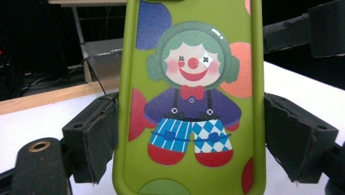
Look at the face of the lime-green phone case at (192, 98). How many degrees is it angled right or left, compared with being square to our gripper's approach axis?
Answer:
1° left
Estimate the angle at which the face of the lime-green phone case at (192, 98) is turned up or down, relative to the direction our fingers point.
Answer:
25° up
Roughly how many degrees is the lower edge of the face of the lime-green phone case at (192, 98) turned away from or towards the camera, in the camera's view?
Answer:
8° towards
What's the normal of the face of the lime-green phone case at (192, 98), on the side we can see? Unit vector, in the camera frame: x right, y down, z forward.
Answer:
(-0.01, -0.14, -0.99)
